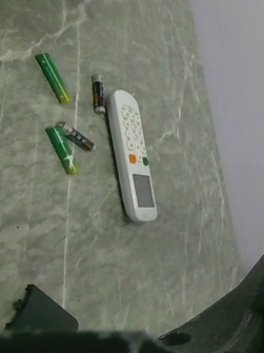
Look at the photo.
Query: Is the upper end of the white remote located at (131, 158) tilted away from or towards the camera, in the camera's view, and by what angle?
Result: 9° away
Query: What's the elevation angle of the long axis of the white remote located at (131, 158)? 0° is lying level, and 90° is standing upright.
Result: 1°
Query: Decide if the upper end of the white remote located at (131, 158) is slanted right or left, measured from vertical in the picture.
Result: Left
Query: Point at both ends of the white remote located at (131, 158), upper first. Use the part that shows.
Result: (119, 90) and (143, 222)
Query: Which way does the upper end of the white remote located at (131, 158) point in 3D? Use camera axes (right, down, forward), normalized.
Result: (-0.15, -0.98, 0.12)
